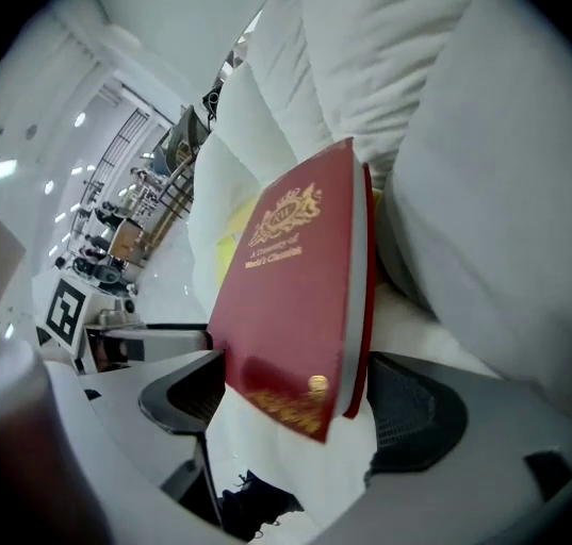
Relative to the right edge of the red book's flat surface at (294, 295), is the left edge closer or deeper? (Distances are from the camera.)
Deeper.

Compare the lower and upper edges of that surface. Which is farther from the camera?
Upper.

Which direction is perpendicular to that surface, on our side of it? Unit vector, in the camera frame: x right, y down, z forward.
x=-0.68, y=-0.39, z=-0.62

